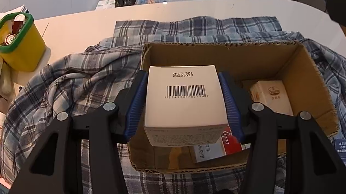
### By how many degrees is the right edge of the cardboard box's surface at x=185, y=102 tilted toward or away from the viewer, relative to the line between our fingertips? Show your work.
Normal (right, down, forward): (-0.03, -0.51, -0.86)
Line between the fingertips: (1.00, 0.01, -0.05)
Result: 0 deg

